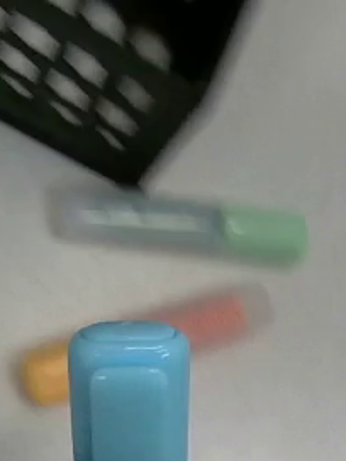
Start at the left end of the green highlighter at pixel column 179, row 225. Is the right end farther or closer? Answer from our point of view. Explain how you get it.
Ends: right column 308, row 241; left column 51, row 209
Axis, left to right (right, down, forward): [0.97, 0.12, 0.20]
Result: farther
